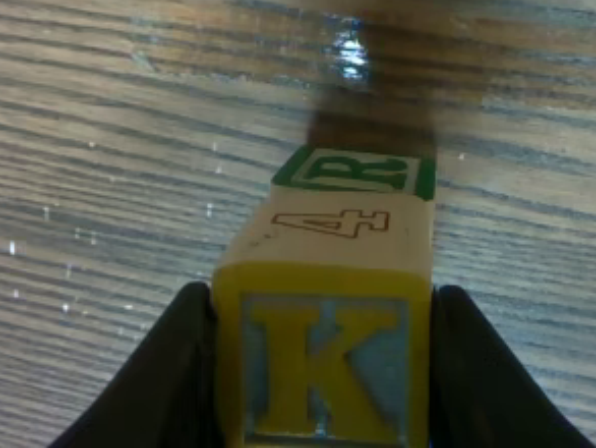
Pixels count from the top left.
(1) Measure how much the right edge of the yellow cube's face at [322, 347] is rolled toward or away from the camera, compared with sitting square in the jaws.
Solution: 5 degrees toward.
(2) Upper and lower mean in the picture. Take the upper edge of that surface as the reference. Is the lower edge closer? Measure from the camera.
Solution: No.
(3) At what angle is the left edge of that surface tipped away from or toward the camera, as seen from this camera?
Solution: 8 degrees away.
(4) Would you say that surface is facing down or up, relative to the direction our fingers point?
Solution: Up.
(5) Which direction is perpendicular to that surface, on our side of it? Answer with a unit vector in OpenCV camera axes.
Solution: x=-0.16, y=0.22, z=-0.96
